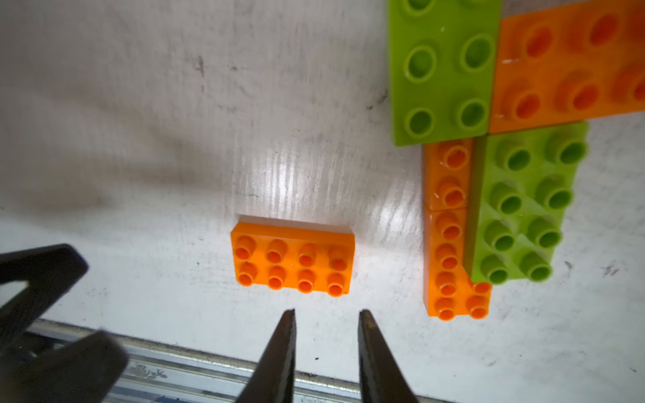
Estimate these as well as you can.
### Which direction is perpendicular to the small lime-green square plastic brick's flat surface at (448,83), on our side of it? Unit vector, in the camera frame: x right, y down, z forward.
(-0.02, 0.41, -0.91)

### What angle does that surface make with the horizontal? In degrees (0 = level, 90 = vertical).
2°

